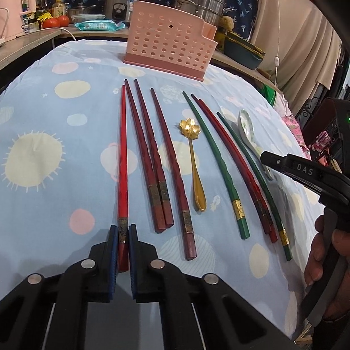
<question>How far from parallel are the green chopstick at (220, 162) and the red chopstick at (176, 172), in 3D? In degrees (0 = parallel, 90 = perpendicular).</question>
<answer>1°</answer>
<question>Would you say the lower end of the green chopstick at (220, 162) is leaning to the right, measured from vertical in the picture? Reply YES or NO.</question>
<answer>YES</answer>
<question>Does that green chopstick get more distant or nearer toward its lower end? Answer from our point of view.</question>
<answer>nearer</answer>
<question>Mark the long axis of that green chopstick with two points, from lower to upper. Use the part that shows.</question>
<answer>(246, 238) and (182, 91)</answer>
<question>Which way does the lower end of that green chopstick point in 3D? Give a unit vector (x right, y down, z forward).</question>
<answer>(0.21, 0.82, -0.52)</answer>
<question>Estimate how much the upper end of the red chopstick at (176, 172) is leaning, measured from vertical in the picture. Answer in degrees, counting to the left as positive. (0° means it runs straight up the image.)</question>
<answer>13</answer>
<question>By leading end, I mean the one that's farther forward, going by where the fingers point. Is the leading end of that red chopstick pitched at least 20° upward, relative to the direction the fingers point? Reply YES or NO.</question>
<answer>YES</answer>
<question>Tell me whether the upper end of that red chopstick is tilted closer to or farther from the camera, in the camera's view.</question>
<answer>farther</answer>
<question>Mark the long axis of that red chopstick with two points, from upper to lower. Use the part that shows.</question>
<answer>(151, 88) and (191, 259)</answer>
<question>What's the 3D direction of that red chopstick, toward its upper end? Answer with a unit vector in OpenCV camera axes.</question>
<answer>(-0.19, -0.83, 0.53)</answer>
